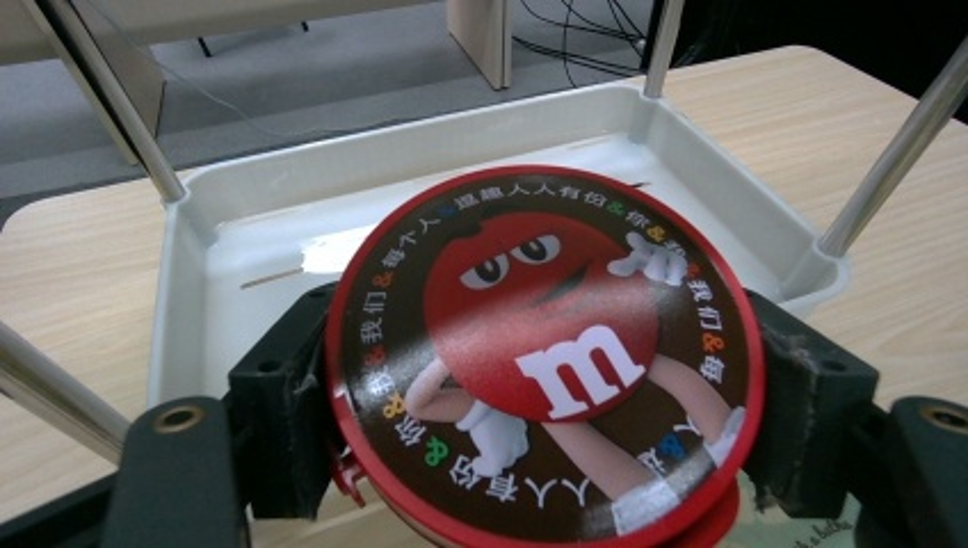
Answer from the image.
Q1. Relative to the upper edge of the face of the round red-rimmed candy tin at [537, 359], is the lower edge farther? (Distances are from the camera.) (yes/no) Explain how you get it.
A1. Normal (right, down, forward): x=-0.01, y=-0.55, z=-0.83
Result: no

